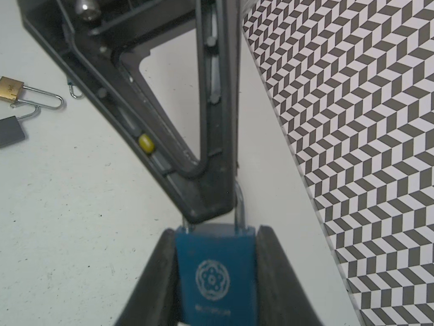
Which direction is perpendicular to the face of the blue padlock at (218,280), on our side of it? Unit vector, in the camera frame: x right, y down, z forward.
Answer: (-0.06, 0.14, -0.99)
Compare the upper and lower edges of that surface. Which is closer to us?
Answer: upper
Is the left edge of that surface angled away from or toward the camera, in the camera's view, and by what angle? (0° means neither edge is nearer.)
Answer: 4 deg away
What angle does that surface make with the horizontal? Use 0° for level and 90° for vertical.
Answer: 49 deg
